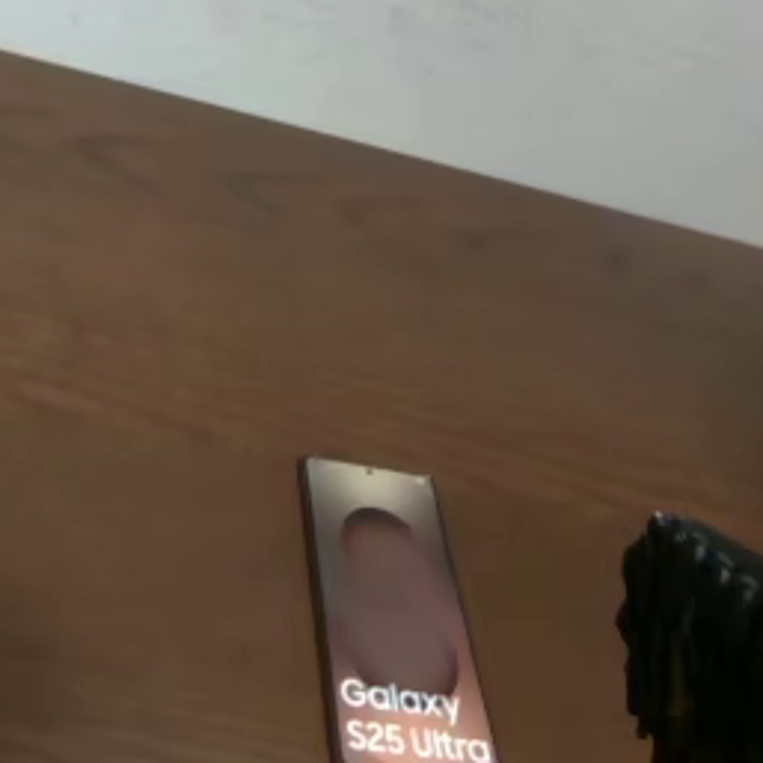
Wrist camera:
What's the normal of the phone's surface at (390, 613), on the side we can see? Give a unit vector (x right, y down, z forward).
[0.41, -0.64, -0.65]
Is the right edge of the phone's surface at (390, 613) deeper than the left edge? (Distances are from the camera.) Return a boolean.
true
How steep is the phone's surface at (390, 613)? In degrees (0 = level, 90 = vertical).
1 degree
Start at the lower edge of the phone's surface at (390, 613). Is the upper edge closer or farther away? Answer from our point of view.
farther away
